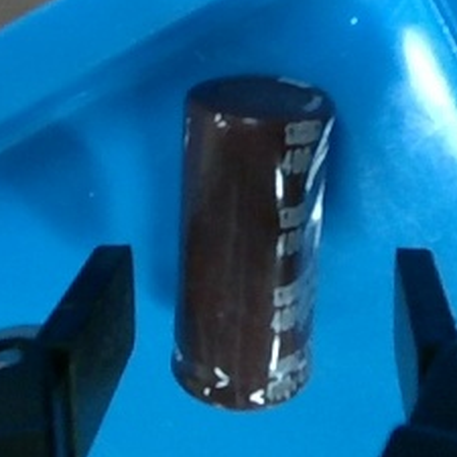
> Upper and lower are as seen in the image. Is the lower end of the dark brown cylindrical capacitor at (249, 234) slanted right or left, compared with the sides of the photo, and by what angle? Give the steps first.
Ends: lower (232, 407); upper (265, 77)
Result: Left by 6 degrees.
